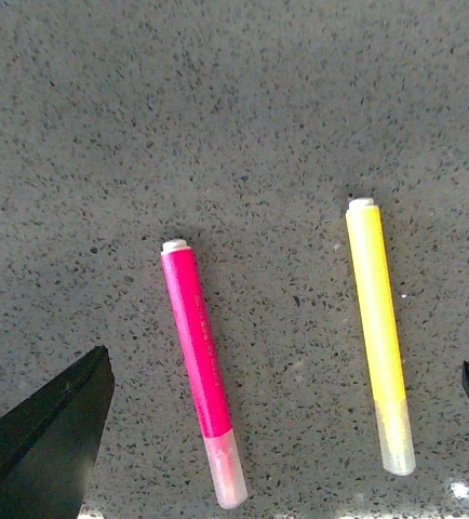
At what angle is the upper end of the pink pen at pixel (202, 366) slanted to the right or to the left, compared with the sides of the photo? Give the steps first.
Ends: upper (174, 239); lower (233, 507)
Result: to the left by 12°
